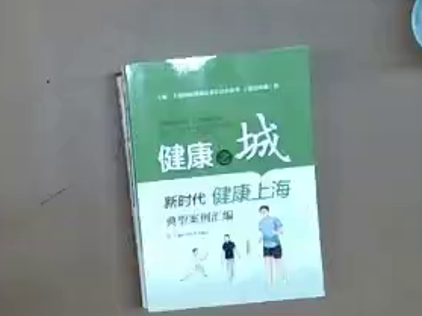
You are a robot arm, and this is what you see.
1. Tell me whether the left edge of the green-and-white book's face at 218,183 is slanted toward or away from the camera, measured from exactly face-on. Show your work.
Normal (right, down, forward): [0.24, 0.05, -0.97]
Result: Toward the camera
